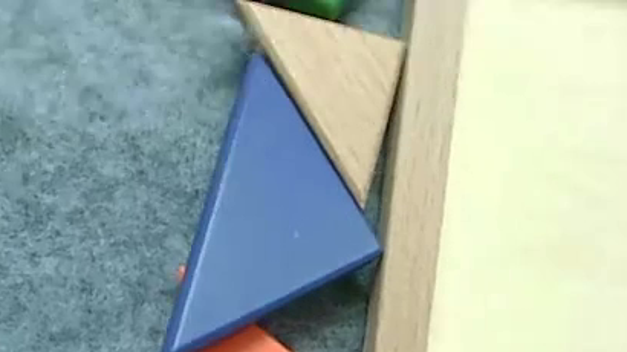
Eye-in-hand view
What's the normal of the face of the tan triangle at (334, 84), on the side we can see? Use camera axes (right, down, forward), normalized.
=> (0.21, -0.34, -0.92)
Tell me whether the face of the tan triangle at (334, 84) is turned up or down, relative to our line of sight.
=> Up
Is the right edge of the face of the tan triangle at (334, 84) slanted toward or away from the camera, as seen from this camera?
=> Away
